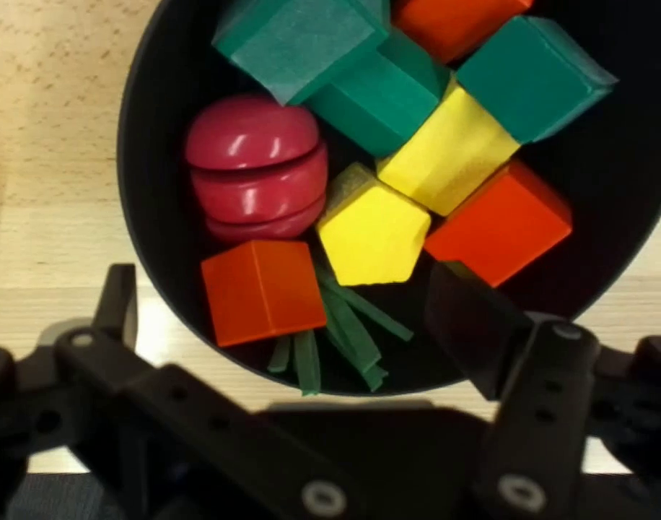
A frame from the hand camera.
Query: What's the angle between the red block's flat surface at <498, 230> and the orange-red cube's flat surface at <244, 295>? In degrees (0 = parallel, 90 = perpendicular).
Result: 24°
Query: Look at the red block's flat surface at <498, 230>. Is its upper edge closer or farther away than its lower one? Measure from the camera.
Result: closer
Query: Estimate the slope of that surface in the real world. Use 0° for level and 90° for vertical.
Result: 23°
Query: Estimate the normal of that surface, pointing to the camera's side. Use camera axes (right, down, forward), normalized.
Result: [-0.25, 0.35, -0.90]
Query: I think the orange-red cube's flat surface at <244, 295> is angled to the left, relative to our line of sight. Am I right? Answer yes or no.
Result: yes
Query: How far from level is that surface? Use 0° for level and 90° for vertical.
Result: 41°
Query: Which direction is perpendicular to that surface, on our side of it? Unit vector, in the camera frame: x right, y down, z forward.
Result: [-0.41, -0.04, -0.91]
